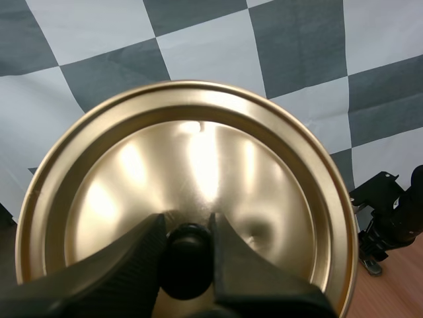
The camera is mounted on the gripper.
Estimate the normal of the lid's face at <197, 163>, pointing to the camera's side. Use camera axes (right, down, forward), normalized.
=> (-0.03, -0.05, -1.00)
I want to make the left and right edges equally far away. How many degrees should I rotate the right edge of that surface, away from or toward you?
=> Turn it away from me by 5 degrees
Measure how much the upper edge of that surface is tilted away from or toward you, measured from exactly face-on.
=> Away from me by 2 degrees
